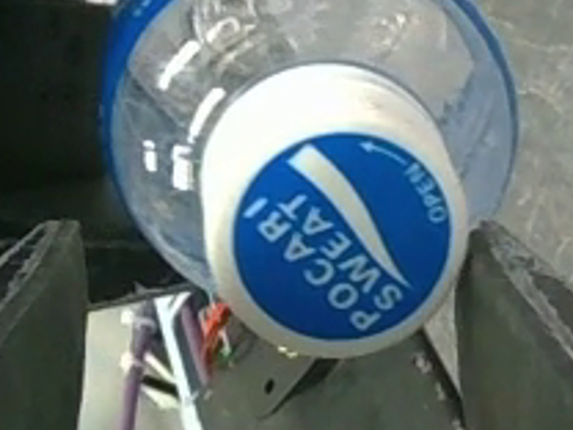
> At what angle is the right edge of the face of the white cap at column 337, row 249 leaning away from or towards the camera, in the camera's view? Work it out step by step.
Normal (right, down, forward): [0.03, 0.32, -0.95]
Result: Away from the camera by 4°
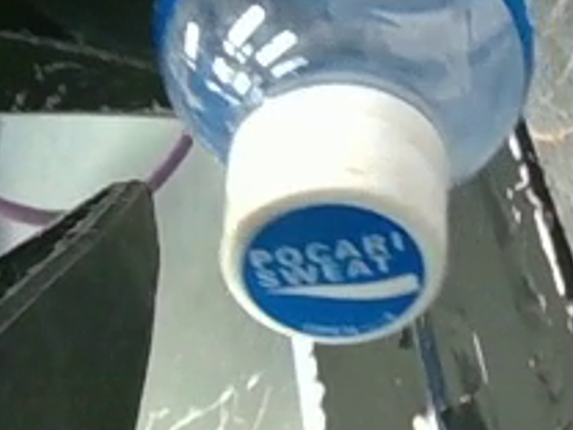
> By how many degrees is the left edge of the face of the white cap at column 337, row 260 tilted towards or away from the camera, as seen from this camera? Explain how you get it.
Normal (right, down, forward): [-0.11, 0.63, -0.77]
Result: Away from the camera by 6°
